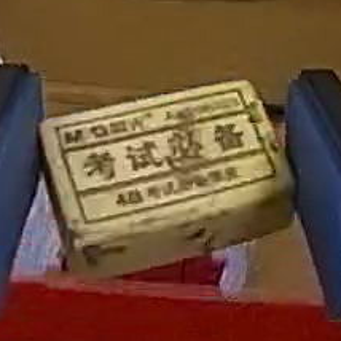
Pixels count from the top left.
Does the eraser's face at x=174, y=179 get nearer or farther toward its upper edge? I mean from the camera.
farther
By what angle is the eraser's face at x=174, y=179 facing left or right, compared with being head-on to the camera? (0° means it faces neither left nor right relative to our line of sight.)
left by 1 degree
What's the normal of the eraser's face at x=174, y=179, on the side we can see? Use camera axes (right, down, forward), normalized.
x=-0.02, y=-0.45, z=-0.89
